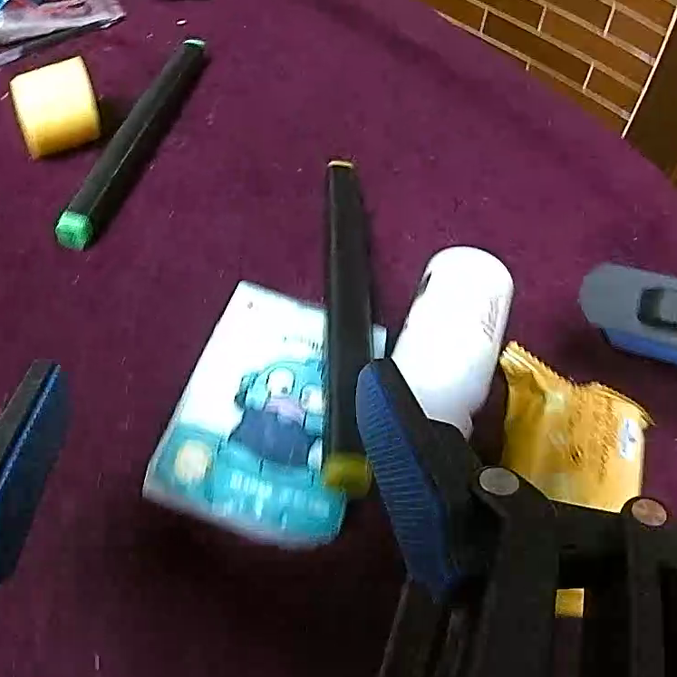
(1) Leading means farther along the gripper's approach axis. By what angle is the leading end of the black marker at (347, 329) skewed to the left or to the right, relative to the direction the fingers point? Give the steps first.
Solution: Ends: upper (348, 160); lower (338, 497)
Axis, lower to upper (right, down, forward): (0.03, -0.76, 0.65)
Fingers: (-0.23, -0.44, 0.87)
Result: Right by 13 deg.
